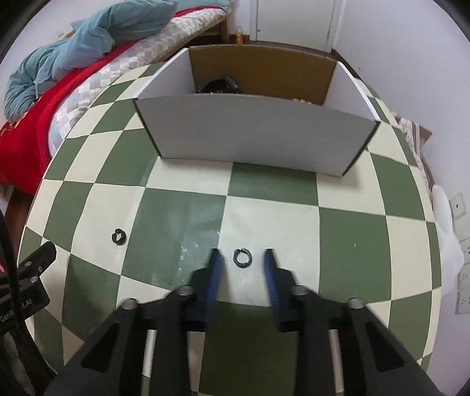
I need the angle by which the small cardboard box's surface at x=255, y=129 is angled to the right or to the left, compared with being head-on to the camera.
6 degrees to the left.
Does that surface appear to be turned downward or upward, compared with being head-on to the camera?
Downward.
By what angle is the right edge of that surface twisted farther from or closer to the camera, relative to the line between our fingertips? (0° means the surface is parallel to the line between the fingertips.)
7 degrees closer to the camera.
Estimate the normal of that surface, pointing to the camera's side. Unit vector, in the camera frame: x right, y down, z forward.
[-0.14, 0.88, -0.45]
